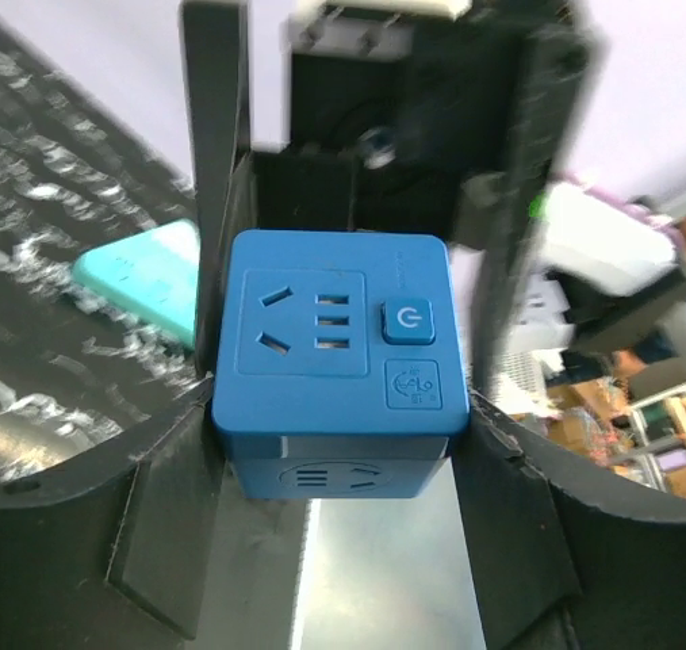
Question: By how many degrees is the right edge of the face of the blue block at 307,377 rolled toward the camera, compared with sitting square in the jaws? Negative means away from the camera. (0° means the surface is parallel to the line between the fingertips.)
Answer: -3

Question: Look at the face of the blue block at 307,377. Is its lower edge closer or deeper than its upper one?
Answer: closer

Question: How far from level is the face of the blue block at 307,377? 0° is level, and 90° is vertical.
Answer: 44 deg

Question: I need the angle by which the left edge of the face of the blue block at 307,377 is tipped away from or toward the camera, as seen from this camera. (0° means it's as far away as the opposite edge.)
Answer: 0 deg

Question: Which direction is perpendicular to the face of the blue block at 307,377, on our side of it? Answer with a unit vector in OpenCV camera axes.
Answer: (0.05, -0.51, -0.86)

